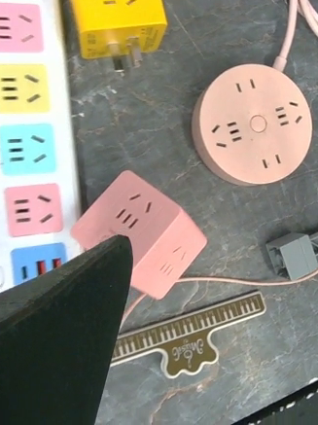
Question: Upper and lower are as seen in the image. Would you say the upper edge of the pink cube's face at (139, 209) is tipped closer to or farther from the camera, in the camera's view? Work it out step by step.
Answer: Normal (right, down, forward): x=-0.39, y=-0.37, z=-0.85
Result: Farther

